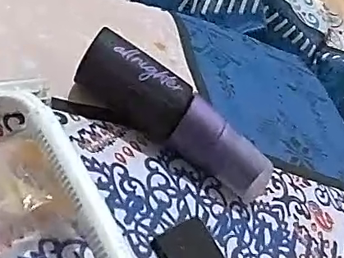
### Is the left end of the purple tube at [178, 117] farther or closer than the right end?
closer

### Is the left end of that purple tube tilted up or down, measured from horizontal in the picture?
up

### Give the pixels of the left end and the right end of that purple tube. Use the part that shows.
[87, 51] and [263, 190]

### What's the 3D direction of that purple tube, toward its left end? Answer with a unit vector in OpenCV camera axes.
x=-0.80, y=-0.57, z=-0.19

